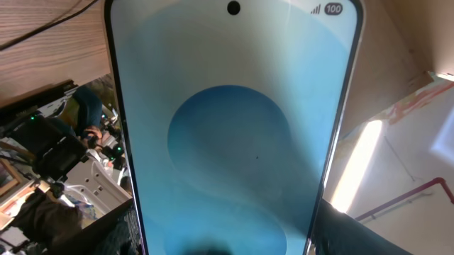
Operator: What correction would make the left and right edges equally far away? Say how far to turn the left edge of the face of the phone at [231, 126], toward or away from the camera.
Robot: Turn it toward the camera by 1°.
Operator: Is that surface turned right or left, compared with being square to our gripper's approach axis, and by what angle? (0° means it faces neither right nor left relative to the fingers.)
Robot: Left by 2°.
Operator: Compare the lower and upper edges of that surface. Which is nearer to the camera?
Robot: The upper edge.
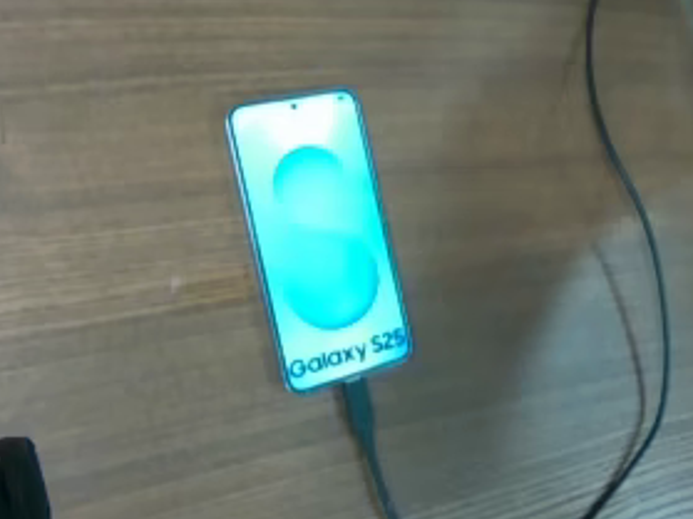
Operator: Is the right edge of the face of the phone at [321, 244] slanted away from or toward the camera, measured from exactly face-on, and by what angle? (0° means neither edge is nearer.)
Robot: Away from the camera by 18°.
